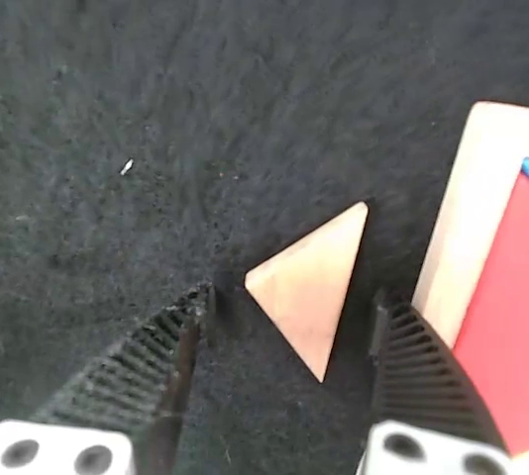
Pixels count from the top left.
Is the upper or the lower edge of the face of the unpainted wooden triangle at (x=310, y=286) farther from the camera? lower
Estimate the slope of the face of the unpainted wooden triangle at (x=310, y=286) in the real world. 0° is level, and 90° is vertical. 1°
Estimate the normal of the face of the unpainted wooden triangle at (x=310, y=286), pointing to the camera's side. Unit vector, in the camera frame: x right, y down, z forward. x=-0.08, y=0.34, z=-0.94
